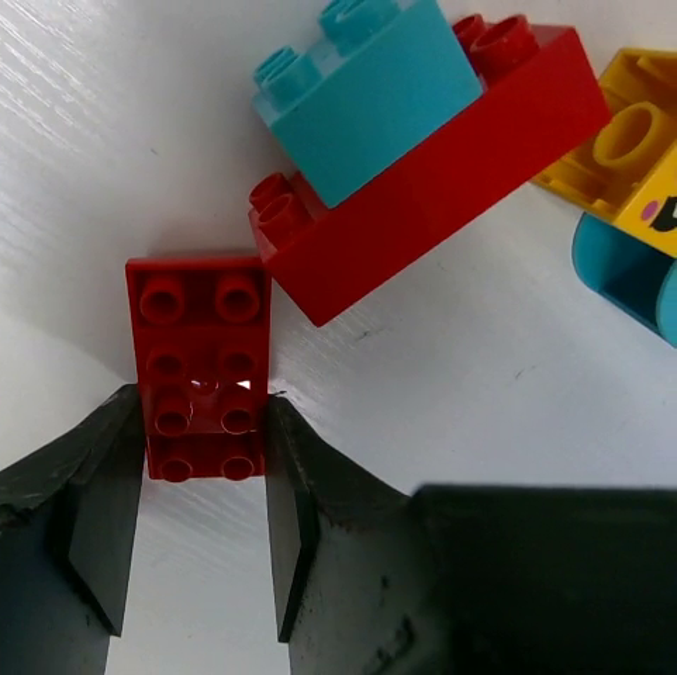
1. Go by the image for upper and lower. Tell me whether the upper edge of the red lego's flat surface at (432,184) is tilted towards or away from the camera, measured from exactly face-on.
towards
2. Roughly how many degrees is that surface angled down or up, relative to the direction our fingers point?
20° up
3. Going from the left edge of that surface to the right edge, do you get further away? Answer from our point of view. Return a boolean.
true
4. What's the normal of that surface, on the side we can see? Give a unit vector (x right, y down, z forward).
(0.22, 0.50, -0.84)
